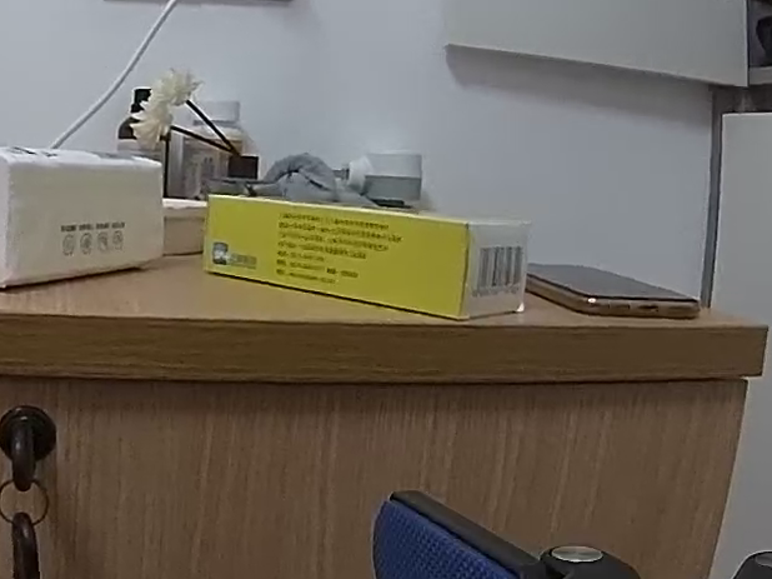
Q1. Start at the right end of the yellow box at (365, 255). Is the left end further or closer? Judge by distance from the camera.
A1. further

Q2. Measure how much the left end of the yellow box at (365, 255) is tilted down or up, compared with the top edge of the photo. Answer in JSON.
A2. {"direction": "up", "degrees": 8}

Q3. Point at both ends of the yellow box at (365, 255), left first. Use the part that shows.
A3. (204, 232) and (524, 278)

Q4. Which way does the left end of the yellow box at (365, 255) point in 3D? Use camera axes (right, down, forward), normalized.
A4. x=-0.80, y=-0.14, z=0.59

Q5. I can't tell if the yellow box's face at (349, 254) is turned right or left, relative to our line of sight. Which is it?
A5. left

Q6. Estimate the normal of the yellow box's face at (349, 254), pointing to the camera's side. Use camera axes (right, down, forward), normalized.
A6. x=-0.61, y=0.02, z=-0.79

